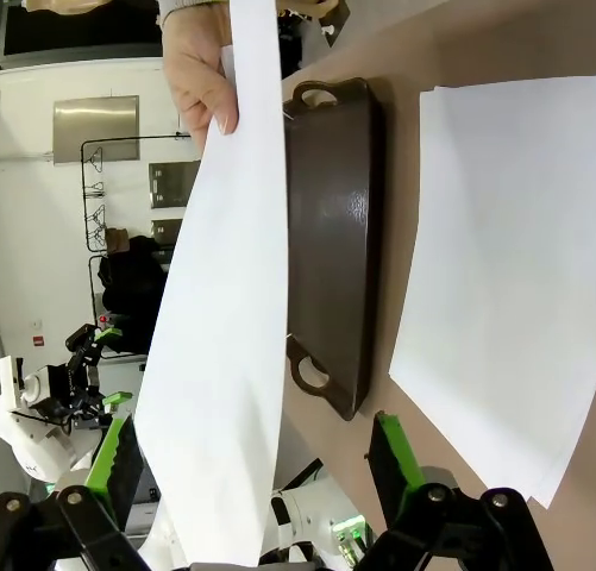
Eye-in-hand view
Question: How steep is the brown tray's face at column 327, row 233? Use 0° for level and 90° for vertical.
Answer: 1°

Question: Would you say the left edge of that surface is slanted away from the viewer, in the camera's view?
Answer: yes

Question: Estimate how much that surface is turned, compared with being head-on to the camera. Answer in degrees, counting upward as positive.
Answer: -6

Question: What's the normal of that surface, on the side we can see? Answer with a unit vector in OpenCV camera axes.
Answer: x=-0.92, y=0.09, z=-0.37

